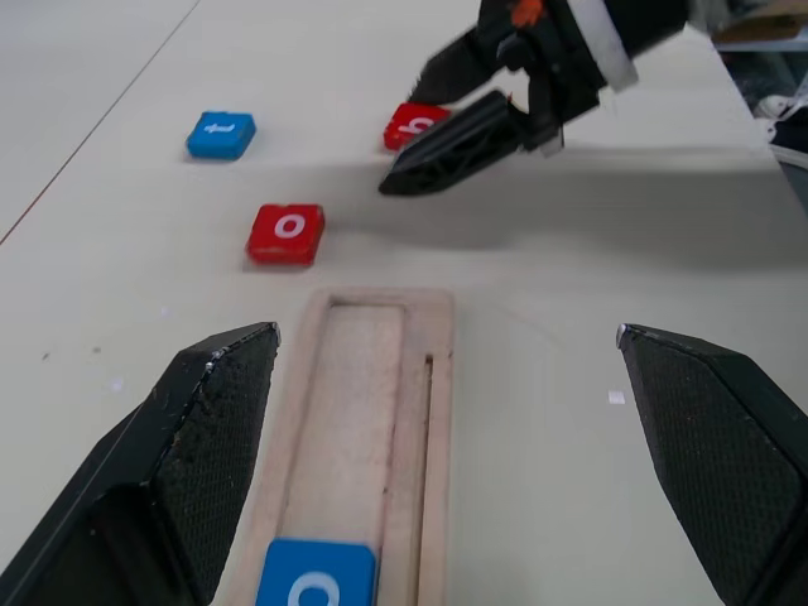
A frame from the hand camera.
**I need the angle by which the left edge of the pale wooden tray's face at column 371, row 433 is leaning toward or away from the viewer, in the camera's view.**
Away by 6°.

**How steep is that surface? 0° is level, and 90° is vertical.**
0°.

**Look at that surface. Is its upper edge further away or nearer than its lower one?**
Further away.

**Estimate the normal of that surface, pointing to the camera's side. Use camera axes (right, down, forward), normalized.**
x=-0.04, y=-0.63, z=-0.78

